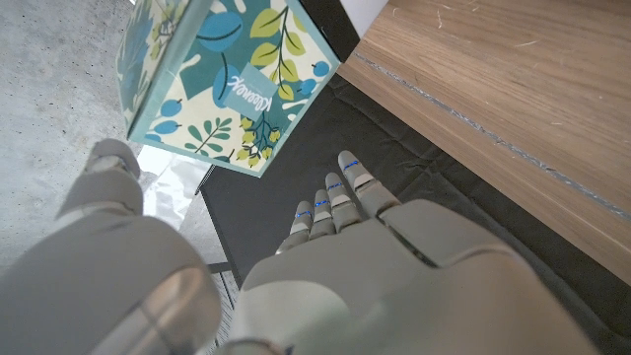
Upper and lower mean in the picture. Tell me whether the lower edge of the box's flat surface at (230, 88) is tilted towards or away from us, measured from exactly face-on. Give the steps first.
Normal (right, down, forward): [0.57, 0.67, -0.47]
Result: Away from us.
